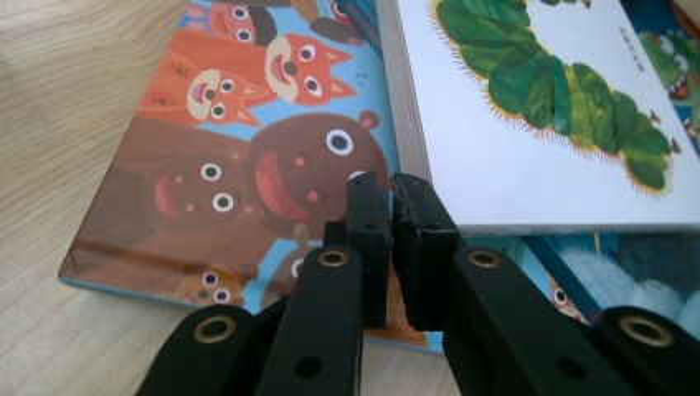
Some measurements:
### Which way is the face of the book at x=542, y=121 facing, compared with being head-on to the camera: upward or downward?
Up.

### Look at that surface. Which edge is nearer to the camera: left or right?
Left.

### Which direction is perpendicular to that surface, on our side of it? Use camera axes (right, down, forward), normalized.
(0.25, -0.37, -0.90)

